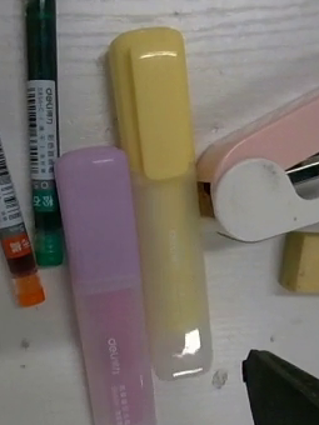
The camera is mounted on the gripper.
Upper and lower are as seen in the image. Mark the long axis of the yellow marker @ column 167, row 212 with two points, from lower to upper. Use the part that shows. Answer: column 185, row 377 and column 145, row 28
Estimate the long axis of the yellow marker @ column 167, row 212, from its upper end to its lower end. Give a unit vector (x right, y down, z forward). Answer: [0.13, 0.98, 0.17]
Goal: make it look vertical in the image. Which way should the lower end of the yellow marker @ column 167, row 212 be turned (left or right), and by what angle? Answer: turn it left by 7°
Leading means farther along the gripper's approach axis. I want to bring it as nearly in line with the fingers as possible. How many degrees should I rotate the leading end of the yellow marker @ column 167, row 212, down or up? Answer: turn it down by 59°
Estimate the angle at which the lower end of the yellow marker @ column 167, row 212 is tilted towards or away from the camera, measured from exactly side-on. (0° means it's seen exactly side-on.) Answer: away by 11°
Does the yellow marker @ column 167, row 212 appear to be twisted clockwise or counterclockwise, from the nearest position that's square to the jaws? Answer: counterclockwise
